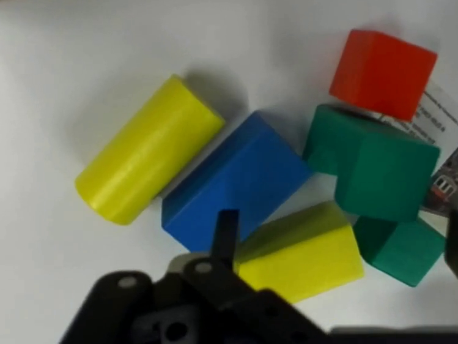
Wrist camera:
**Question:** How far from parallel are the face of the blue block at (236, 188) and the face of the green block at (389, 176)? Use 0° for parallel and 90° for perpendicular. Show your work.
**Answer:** Normal (right, down, forward): [0.07, 0.29, -0.95]
Other normal: [0.06, 0.28, -0.96]
Result: 1°

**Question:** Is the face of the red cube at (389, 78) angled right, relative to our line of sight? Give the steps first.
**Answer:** Normal (right, down, forward): [0.10, 0.32, -0.94]
Result: yes

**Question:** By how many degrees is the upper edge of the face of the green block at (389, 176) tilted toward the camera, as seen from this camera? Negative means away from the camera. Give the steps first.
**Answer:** Normal (right, down, forward): [0.06, 0.28, -0.96]
Result: 18

